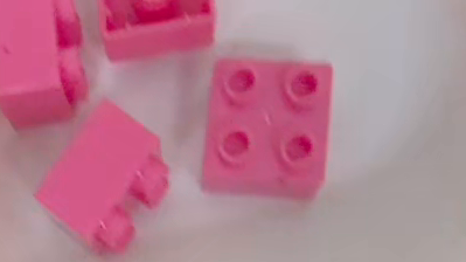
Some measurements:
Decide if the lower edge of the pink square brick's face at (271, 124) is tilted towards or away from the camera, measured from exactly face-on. Towards
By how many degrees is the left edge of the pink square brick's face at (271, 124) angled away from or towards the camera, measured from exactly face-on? Towards by 5°
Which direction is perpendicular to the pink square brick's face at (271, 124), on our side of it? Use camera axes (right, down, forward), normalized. x=0.04, y=-0.25, z=-0.97
